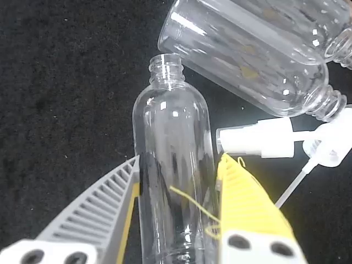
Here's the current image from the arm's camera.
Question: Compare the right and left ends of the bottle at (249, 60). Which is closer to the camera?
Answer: the left end

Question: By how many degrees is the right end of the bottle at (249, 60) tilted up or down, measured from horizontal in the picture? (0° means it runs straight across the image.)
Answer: 30 degrees down

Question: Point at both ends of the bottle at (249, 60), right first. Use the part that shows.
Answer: (339, 112) and (168, 13)

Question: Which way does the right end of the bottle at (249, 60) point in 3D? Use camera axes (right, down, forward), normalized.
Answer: (0.87, 0.48, 0.09)

